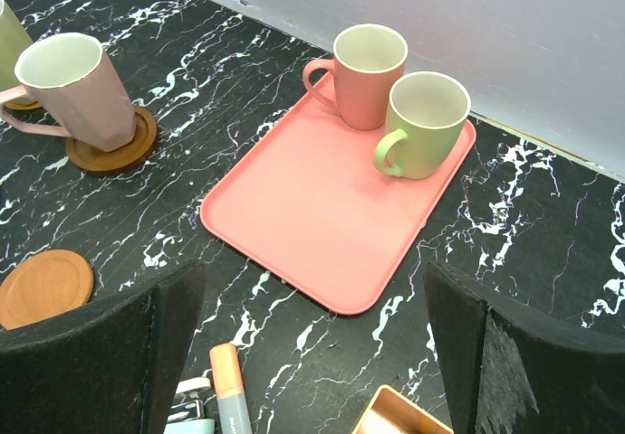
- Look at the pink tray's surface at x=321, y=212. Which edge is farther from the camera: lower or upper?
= The upper edge.
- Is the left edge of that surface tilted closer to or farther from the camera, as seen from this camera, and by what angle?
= Farther from the camera by 1 deg.
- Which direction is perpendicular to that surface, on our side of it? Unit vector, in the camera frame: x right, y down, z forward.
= x=-0.03, y=-0.50, z=-0.87
